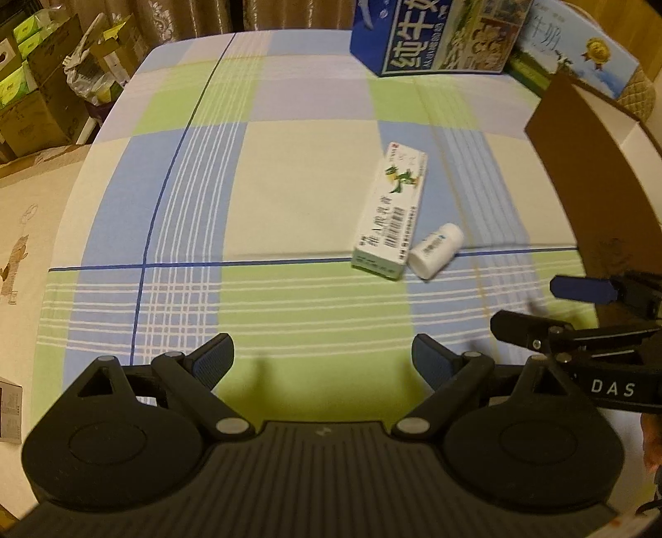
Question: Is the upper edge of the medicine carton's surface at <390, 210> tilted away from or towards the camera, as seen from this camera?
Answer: Away.

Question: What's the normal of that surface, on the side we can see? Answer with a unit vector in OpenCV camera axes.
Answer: [0.08, -0.42, -0.91]

